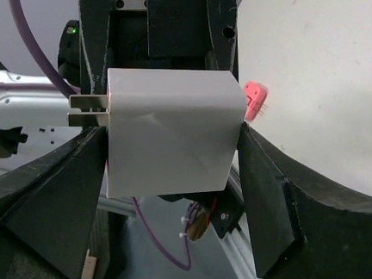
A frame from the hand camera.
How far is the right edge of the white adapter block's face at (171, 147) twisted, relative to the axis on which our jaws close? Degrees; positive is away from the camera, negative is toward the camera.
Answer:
11
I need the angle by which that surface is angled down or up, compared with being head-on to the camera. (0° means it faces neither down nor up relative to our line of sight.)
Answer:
Down by 43 degrees.
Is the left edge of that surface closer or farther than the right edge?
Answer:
Closer.
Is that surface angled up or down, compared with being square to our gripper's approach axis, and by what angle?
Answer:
Up by 16 degrees.
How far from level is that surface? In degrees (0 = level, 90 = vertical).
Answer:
87 degrees.
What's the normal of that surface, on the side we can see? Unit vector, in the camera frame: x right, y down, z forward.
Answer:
[0.18, 0.66, -0.73]
